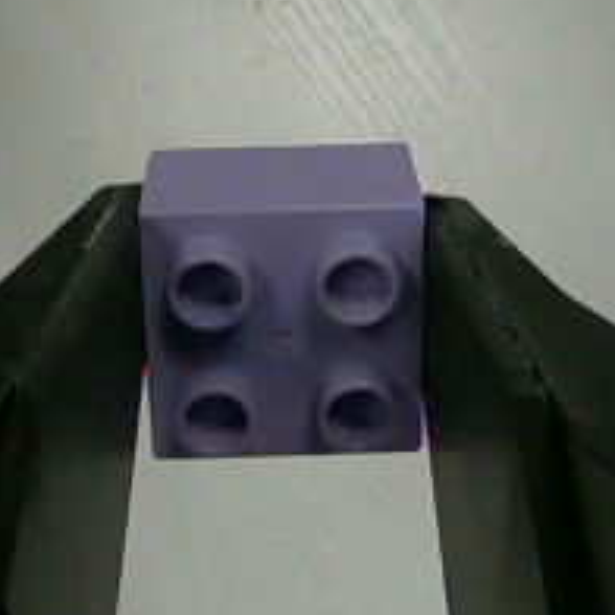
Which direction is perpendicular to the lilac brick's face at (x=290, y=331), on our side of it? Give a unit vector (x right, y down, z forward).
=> x=0.06, y=0.40, z=-0.92
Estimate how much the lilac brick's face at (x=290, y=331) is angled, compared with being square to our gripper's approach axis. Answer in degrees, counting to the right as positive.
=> 4
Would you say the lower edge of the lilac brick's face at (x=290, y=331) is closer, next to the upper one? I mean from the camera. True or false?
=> False
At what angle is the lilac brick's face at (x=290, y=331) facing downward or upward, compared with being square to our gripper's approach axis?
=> Up by 37 degrees
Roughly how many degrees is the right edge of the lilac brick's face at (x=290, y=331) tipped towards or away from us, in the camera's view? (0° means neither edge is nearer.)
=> Away by 3 degrees
